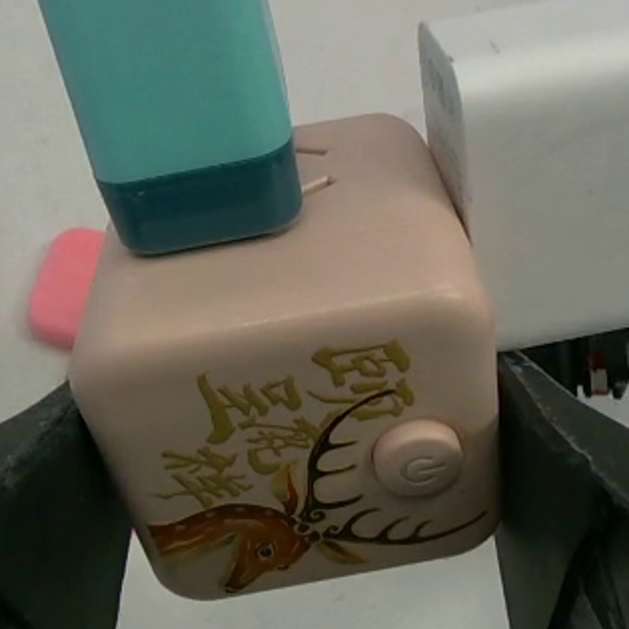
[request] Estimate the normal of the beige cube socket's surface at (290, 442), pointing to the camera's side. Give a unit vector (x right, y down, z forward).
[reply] (0.05, 0.56, -0.82)
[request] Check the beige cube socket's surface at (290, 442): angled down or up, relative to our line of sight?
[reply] down
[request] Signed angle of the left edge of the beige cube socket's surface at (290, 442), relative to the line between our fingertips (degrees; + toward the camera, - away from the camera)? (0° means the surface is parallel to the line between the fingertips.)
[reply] 5
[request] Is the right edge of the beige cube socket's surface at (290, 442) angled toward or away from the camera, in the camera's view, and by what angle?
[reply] away from the camera by 2 deg
